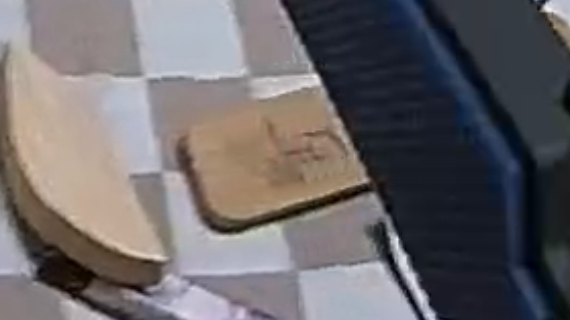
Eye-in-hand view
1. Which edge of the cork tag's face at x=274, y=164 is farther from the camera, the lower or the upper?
upper
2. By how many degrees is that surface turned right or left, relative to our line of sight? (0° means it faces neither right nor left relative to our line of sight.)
21° right
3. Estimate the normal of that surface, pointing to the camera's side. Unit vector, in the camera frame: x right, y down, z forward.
[0.33, -0.40, -0.85]
